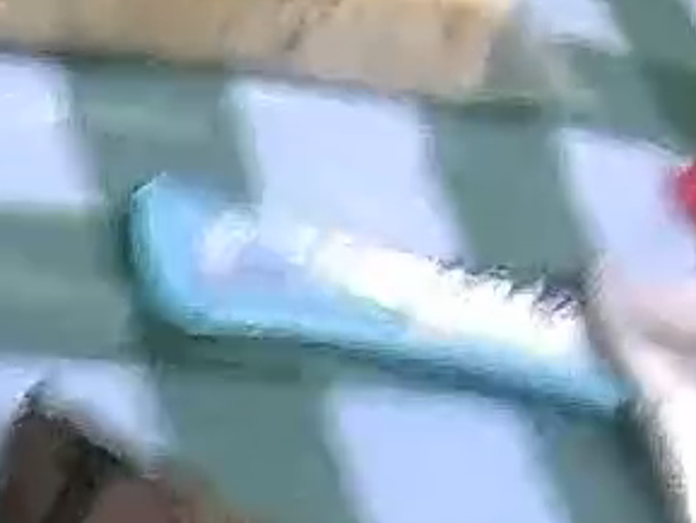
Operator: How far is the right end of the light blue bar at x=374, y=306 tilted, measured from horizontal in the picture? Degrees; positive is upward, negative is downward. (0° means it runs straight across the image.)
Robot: -14
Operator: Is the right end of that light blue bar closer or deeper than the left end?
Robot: deeper
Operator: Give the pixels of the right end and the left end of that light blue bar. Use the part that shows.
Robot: x=630, y=380 and x=113, y=246
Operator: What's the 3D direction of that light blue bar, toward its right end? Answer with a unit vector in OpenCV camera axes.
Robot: [0.91, 0.19, 0.38]
